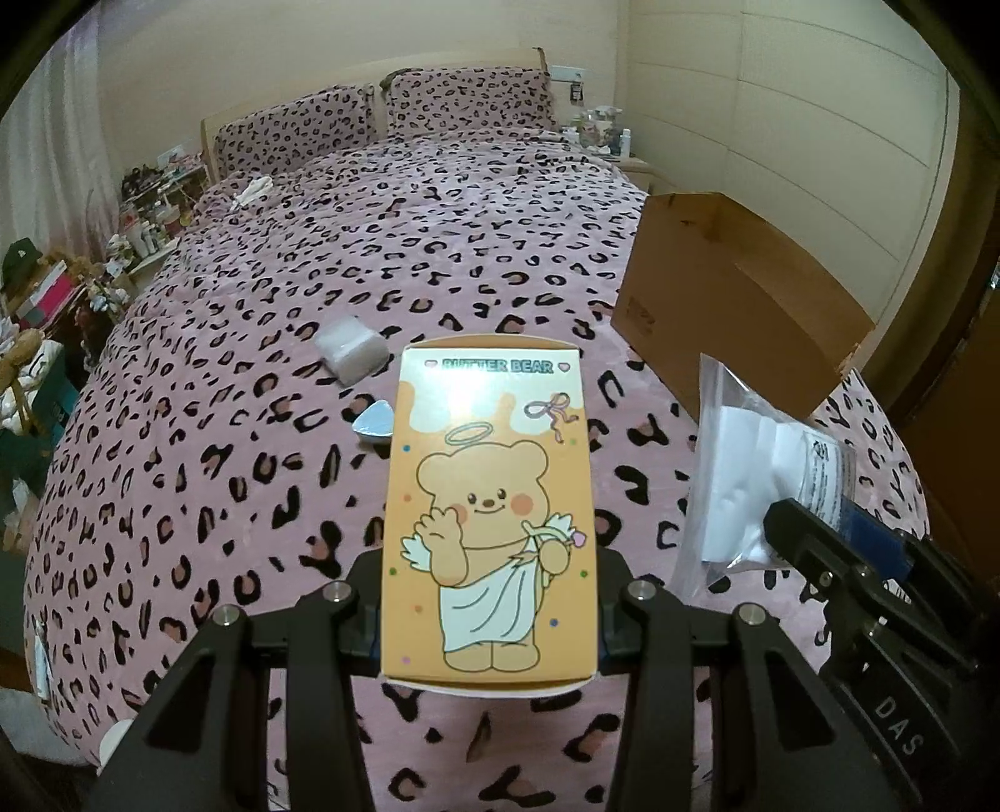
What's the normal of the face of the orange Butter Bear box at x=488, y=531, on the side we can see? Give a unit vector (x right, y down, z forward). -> (0.05, -0.43, -0.90)
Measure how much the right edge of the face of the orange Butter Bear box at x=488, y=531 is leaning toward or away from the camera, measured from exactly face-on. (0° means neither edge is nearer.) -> away by 1 degree
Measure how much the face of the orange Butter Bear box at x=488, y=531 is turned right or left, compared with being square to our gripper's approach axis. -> right by 1 degree
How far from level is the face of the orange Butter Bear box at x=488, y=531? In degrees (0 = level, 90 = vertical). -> 14 degrees
